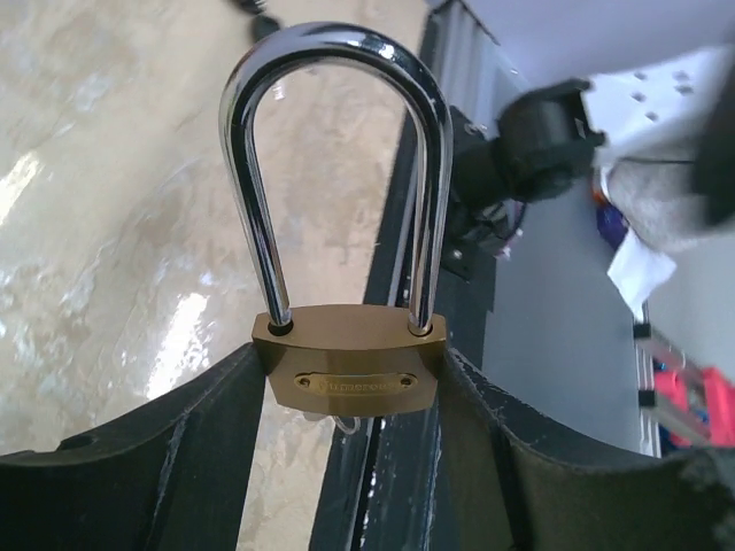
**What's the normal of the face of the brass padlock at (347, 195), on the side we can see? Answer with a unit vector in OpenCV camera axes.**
x=0.65, y=-0.23, z=-0.72

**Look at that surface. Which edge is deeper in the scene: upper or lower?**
Upper

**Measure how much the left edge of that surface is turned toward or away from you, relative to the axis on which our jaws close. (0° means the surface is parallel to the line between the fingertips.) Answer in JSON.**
{"direction": "toward", "degrees": 41}

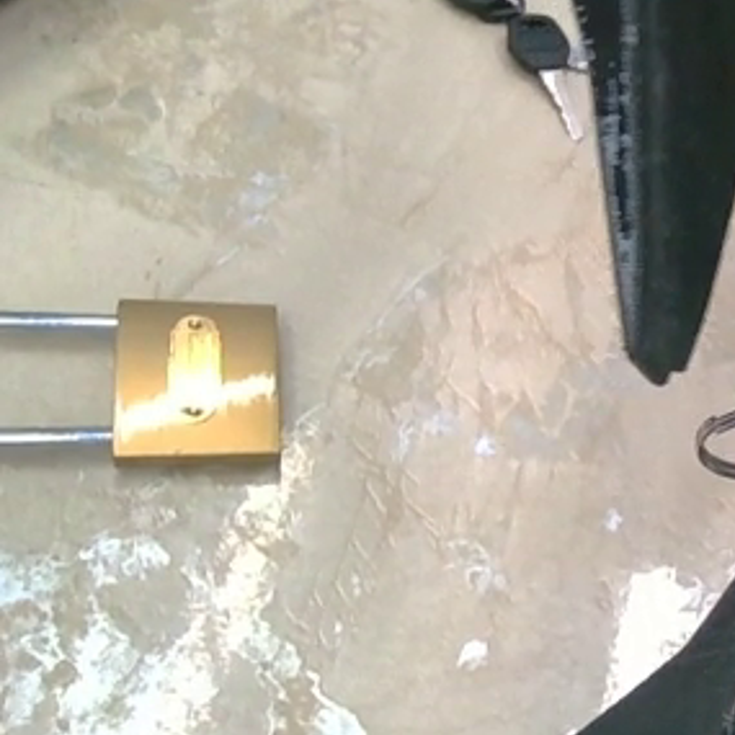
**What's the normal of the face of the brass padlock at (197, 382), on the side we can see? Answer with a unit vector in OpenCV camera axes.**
x=0.07, y=-0.48, z=-0.88

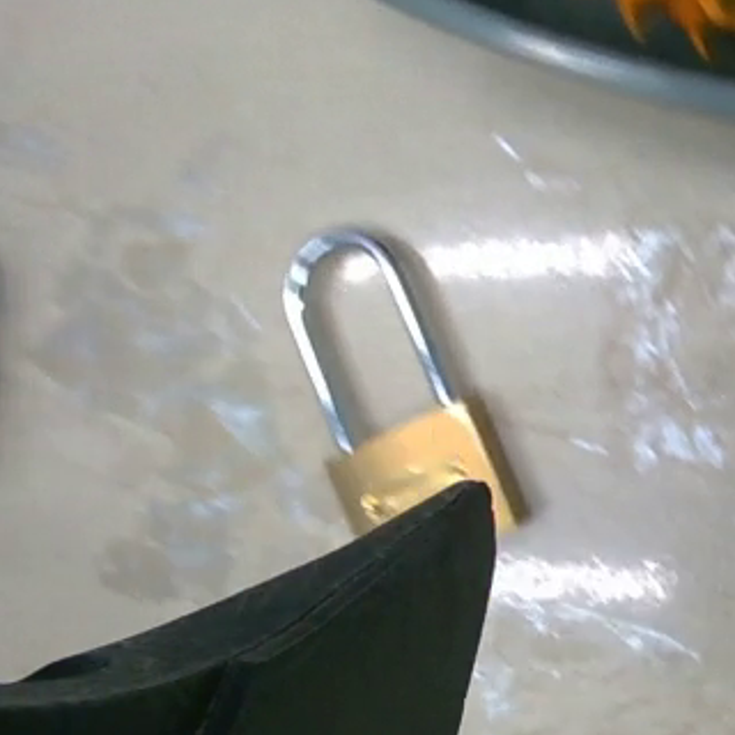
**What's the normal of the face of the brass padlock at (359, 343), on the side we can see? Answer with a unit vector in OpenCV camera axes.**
x=-0.55, y=0.05, z=-0.84

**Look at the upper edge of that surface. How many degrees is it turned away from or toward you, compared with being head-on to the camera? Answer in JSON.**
{"direction": "toward", "degrees": 2}

